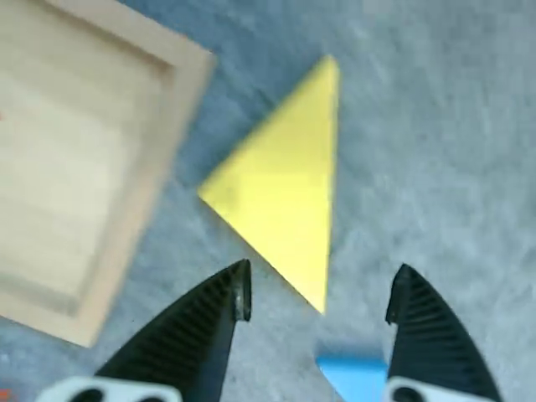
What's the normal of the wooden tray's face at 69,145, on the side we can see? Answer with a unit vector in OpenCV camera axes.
x=0.08, y=0.23, z=-0.97
